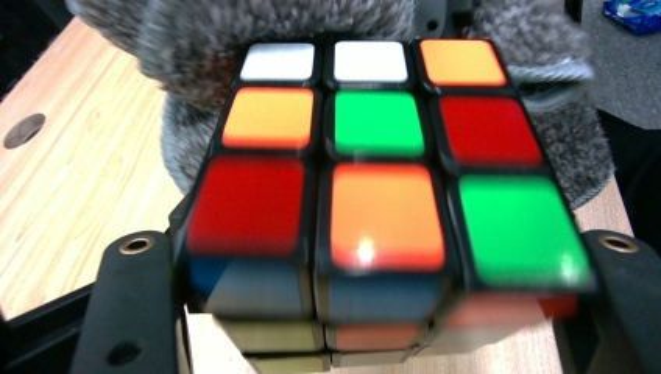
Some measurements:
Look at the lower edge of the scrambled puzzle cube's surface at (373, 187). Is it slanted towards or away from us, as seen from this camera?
towards us

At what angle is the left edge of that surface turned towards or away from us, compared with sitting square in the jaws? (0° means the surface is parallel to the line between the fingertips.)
away from us by 2 deg

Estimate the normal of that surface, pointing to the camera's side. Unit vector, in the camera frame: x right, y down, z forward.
x=-0.04, y=-0.50, z=-0.87

